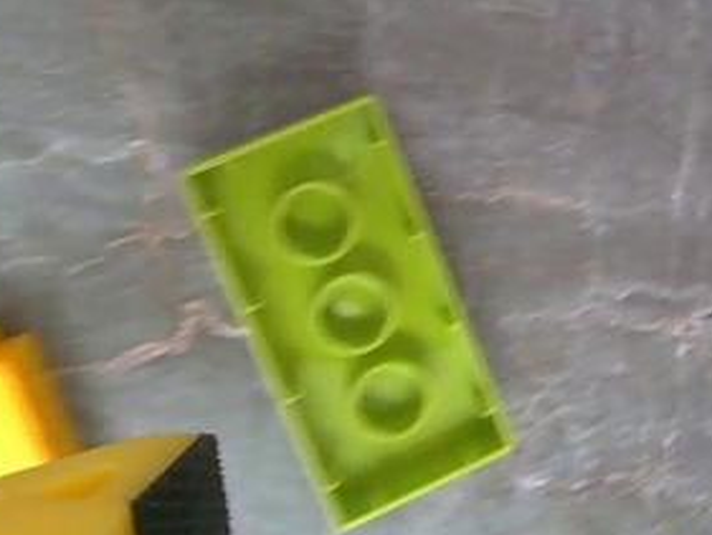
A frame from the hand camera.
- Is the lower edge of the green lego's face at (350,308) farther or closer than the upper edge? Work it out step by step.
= Normal (right, down, forward): x=0.06, y=0.24, z=-0.97
Result: farther
